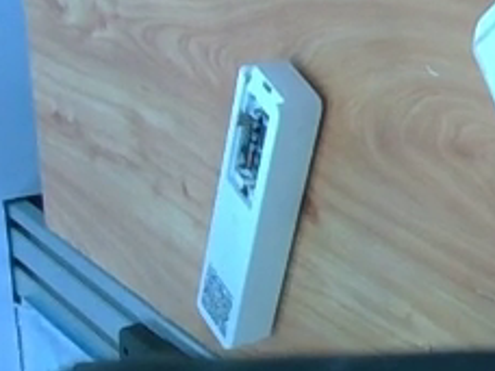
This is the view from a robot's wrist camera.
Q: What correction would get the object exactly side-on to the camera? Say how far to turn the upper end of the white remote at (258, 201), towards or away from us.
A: Turn it away from us by 41 deg
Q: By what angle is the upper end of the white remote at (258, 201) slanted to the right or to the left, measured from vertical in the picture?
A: Right by 11 deg
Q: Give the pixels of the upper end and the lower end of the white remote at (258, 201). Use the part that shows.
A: (286, 61) and (229, 348)
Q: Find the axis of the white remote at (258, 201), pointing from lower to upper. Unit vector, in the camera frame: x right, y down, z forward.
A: (0.10, -0.77, -0.63)
